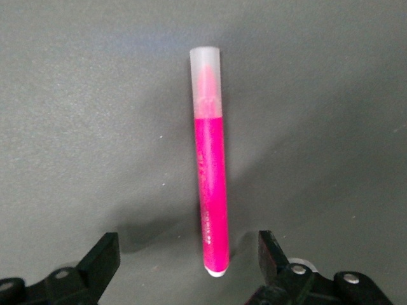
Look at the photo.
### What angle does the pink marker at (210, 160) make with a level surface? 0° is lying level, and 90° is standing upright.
2 deg.

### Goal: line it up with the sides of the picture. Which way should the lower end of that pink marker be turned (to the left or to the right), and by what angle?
Turn it left by 3 deg.

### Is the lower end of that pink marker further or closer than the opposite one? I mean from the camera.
Further.

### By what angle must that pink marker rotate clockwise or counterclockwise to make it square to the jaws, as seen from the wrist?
Turn it CW by 2 deg.

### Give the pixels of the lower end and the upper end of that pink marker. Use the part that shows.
(217, 276) and (204, 46)

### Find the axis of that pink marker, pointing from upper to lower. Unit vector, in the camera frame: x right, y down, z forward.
x=0.06, y=0.98, z=0.19

